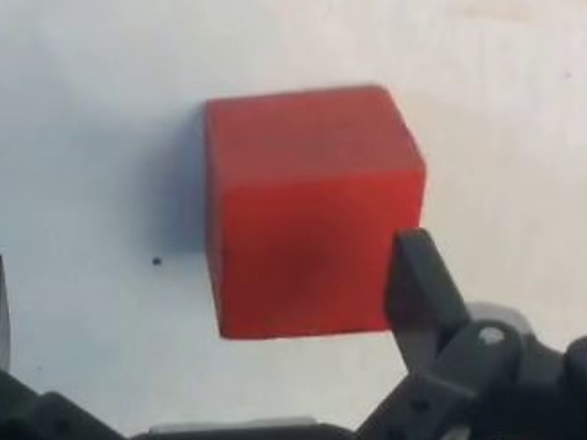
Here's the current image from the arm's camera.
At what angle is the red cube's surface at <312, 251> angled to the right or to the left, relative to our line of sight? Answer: 8° to the right
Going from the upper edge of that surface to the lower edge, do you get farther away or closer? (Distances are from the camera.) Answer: farther away
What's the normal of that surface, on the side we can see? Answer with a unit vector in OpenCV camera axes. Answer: (0.11, 0.47, -0.87)
